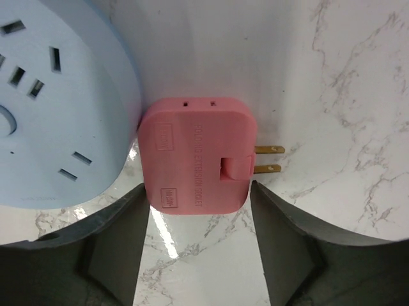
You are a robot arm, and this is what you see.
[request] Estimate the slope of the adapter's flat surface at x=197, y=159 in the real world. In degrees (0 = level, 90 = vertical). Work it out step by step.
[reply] Normal (right, down, forward): [0.05, 0.51, -0.86]
Up: [0.03, 0.54, -0.84]
Result: 2 degrees
